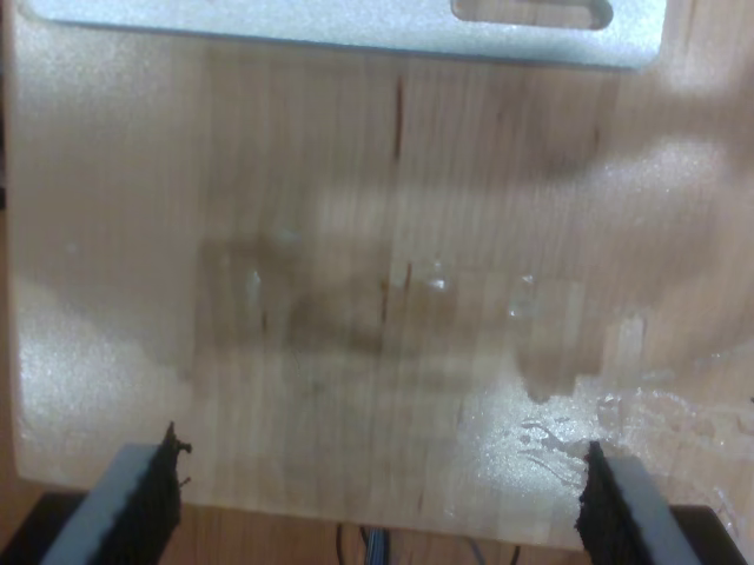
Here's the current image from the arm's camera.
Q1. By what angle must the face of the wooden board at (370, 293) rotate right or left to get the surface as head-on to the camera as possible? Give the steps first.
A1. Normal (right, down, forward): x=-0.07, y=0.24, z=-0.97
Result: Turn it 5° right.

